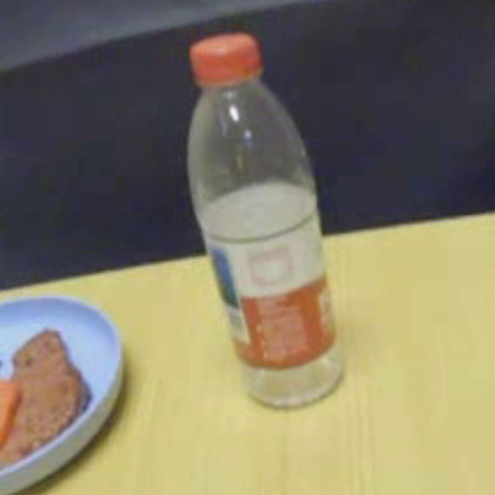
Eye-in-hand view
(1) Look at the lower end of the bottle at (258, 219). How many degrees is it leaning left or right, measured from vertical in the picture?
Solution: right by 10°
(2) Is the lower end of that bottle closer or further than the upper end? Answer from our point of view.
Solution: further
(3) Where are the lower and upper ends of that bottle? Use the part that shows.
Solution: (292, 406) and (225, 34)
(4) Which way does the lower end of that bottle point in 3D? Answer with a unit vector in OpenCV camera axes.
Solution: x=0.15, y=0.92, z=0.37
